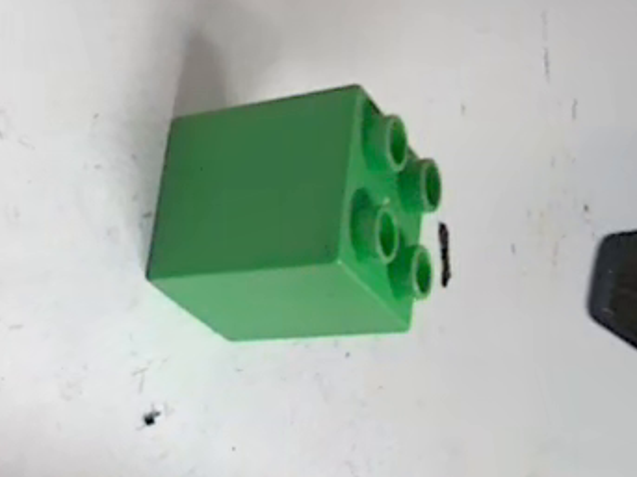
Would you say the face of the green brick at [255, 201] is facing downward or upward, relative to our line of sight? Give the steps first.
Normal (right, down, forward): x=-0.43, y=-0.39, z=-0.81
Result: up

